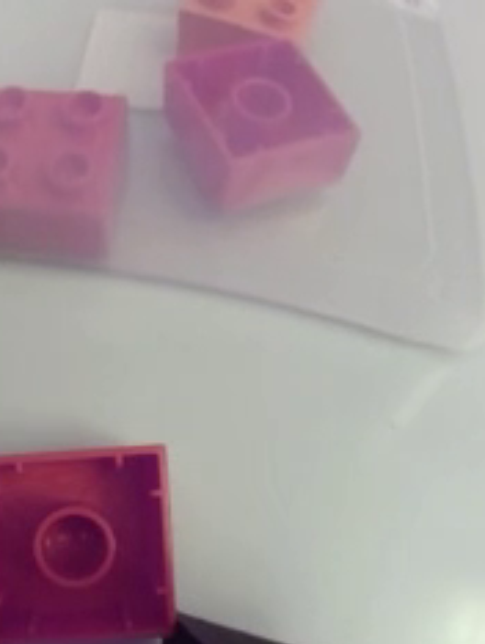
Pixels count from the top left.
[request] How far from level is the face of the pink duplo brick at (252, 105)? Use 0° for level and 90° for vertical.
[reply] 6 degrees
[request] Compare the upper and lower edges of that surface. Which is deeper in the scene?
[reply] upper
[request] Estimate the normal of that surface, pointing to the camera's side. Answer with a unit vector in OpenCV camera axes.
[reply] x=0.10, y=-0.30, z=-0.95
